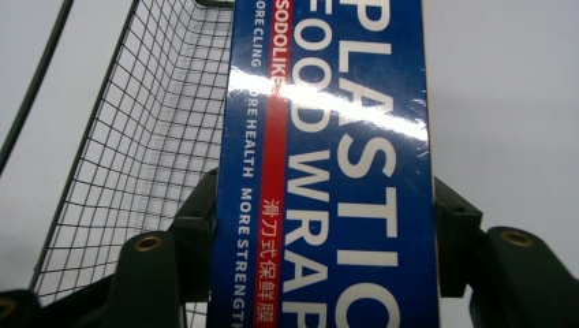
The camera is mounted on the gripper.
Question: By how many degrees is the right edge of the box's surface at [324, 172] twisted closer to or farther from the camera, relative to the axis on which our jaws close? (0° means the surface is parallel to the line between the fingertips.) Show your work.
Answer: Normal (right, down, forward): x=0.00, y=-0.20, z=-0.98
Line between the fingertips: x=1.00, y=0.01, z=0.01
Result: 1 deg closer to the camera.

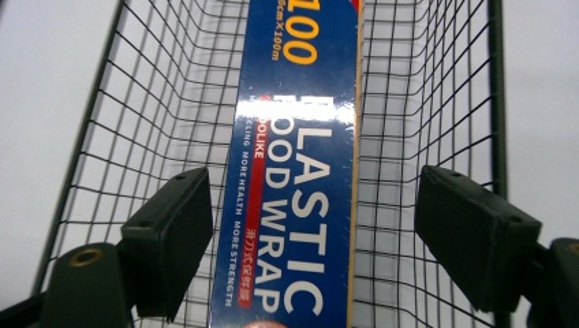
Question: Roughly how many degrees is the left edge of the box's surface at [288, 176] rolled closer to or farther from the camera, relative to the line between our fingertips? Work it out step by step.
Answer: Normal (right, down, forward): x=-0.11, y=-0.22, z=-0.97
Line between the fingertips: x=1.00, y=0.01, z=0.01
Result: 7 deg farther from the camera.

